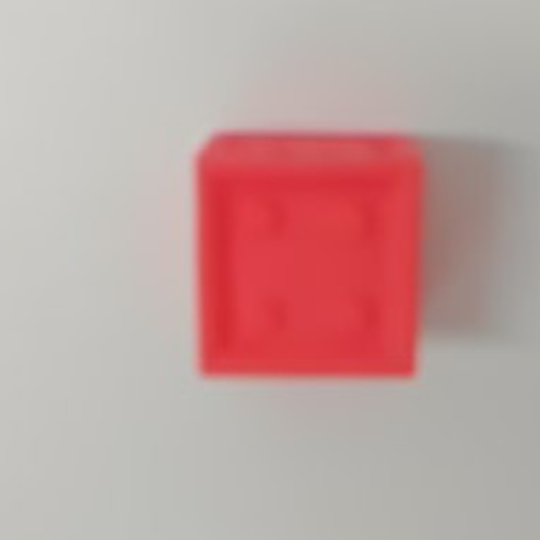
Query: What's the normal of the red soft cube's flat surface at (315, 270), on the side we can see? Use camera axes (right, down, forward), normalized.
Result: (0.01, 0.12, -0.99)
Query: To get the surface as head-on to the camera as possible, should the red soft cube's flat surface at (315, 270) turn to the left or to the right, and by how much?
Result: turn it to the left by 2°
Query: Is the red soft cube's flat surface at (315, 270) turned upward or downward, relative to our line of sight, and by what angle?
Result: downward by 7°
